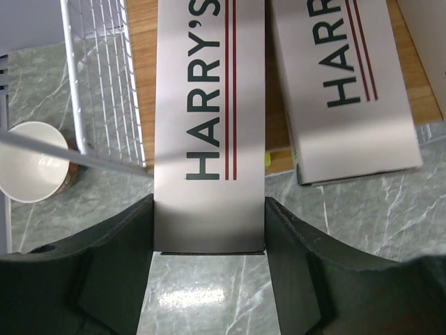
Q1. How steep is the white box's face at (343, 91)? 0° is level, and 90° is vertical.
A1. 3°.

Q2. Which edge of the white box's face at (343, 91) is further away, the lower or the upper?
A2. The upper edge.

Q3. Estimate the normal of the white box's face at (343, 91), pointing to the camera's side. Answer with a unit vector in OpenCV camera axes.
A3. x=-0.12, y=-0.12, z=-0.99

